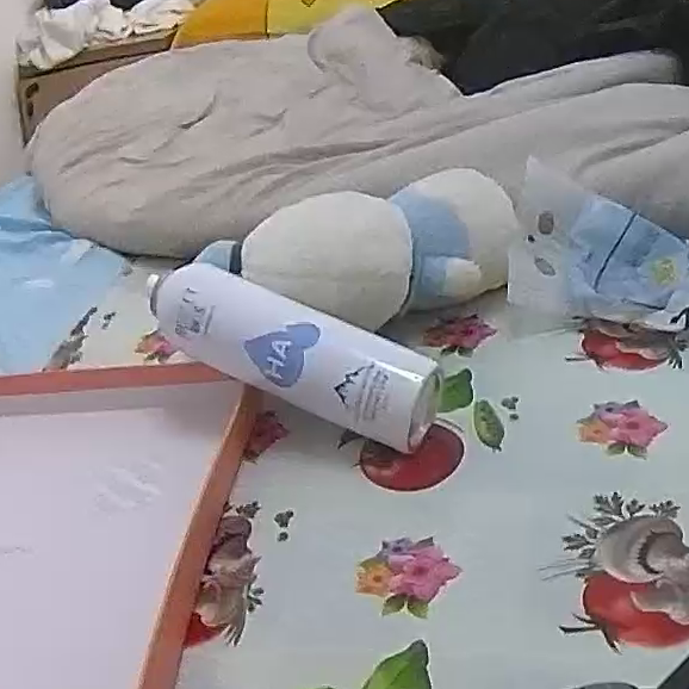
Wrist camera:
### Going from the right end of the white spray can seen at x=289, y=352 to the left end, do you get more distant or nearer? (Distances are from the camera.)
more distant

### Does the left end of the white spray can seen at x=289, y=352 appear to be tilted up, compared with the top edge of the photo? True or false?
true

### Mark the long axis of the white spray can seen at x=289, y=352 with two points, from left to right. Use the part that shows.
x=149, y=283 and x=434, y=419

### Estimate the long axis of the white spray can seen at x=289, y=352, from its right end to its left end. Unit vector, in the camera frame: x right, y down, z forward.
(-0.85, -0.37, 0.37)

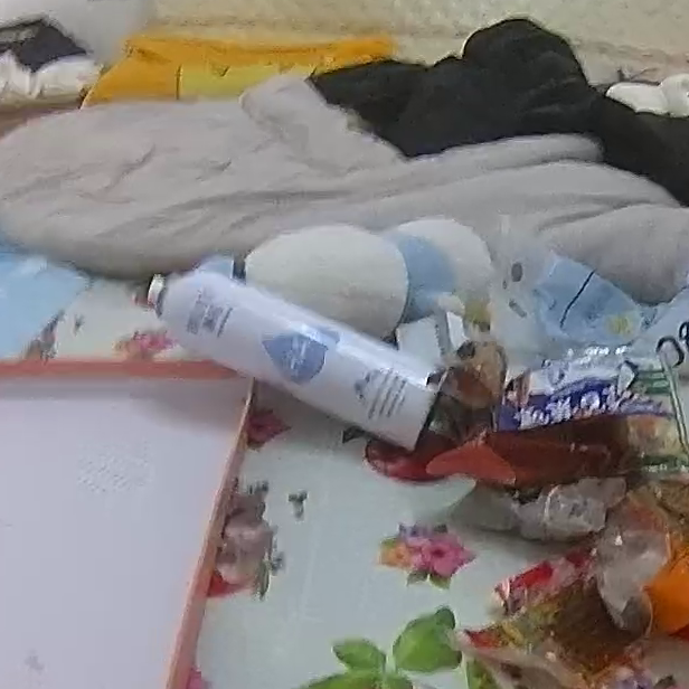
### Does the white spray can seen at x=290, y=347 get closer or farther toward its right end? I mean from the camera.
closer

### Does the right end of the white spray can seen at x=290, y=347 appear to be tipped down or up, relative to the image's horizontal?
down

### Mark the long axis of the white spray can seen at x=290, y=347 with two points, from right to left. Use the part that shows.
x=429, y=416 and x=152, y=281

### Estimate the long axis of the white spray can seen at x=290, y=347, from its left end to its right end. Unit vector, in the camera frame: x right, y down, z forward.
(0.87, 0.43, -0.24)

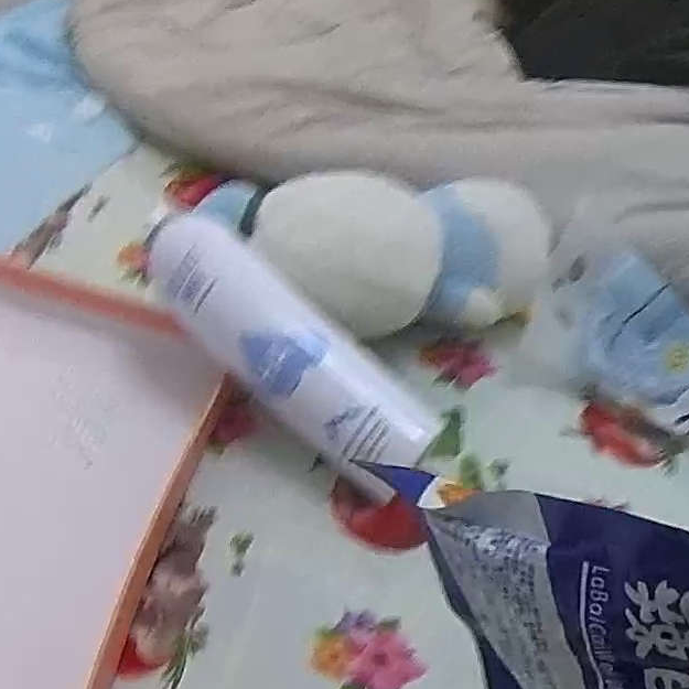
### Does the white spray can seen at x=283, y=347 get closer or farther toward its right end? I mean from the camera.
closer

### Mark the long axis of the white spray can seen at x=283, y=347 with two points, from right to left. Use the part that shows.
x=413, y=467 and x=161, y=223

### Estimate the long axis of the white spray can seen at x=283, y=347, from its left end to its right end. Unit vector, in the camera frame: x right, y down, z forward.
(0.73, 0.64, -0.22)

